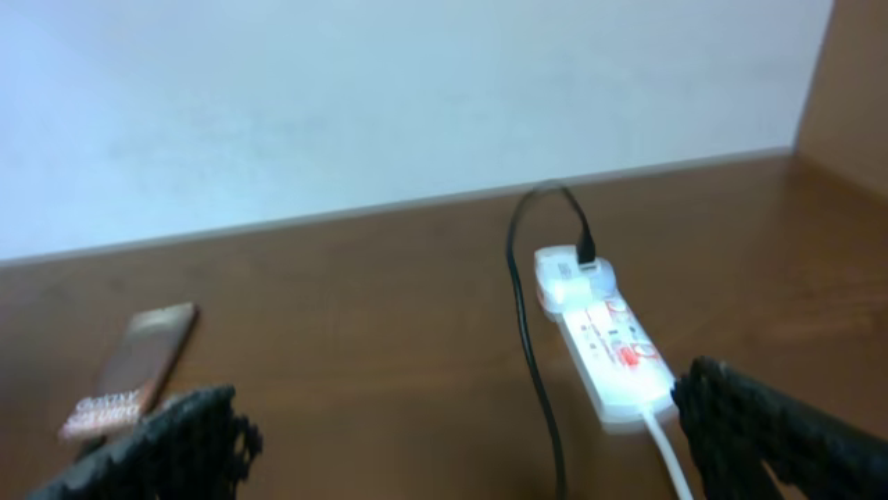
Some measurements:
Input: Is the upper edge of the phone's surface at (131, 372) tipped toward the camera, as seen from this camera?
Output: No
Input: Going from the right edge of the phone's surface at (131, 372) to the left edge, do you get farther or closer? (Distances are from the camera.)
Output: Farther
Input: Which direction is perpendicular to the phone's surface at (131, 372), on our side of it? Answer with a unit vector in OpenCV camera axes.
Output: (-0.13, -0.81, -0.57)
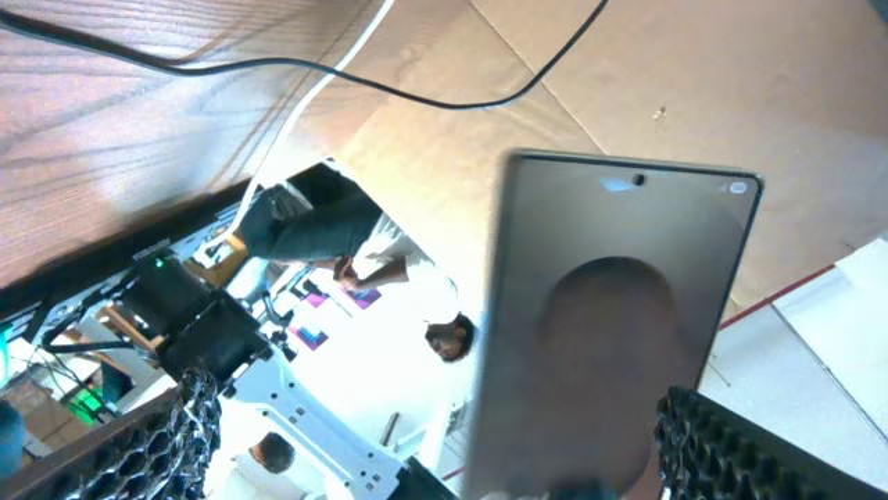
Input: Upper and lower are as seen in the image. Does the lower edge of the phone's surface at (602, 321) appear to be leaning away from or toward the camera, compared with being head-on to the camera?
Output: Away from the camera
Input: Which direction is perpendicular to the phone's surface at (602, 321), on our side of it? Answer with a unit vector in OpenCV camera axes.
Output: (0.05, 0.35, -0.94)
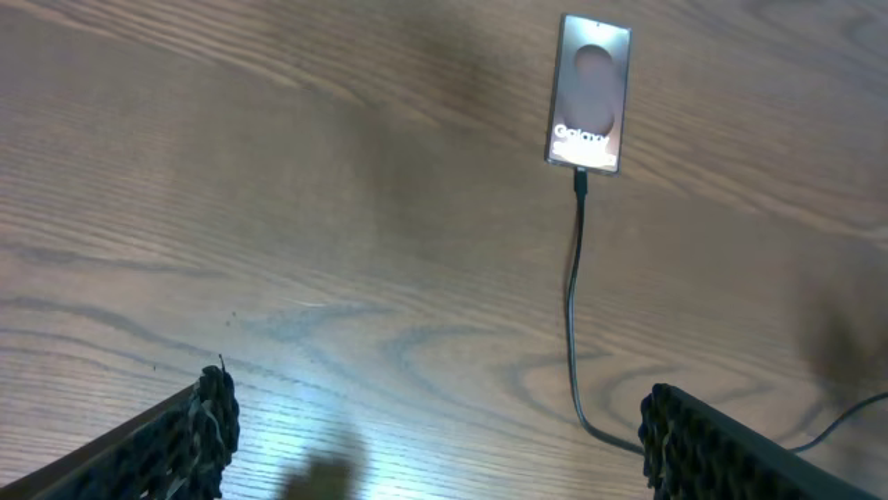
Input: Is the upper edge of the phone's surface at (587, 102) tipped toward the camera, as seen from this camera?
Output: No
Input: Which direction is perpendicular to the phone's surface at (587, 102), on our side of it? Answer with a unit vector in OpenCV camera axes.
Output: (0.13, -0.11, -0.98)
